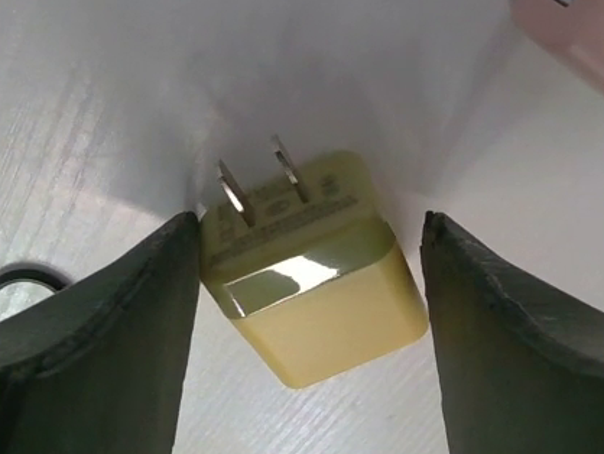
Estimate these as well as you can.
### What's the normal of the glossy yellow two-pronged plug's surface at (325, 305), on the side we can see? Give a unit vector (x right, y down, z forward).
(0.11, 0.61, -0.78)

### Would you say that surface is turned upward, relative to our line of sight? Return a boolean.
False

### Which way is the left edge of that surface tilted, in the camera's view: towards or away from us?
Towards

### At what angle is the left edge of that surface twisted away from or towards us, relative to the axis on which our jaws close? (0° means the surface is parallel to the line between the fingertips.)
Towards by 7 deg

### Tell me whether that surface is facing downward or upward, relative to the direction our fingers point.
Up

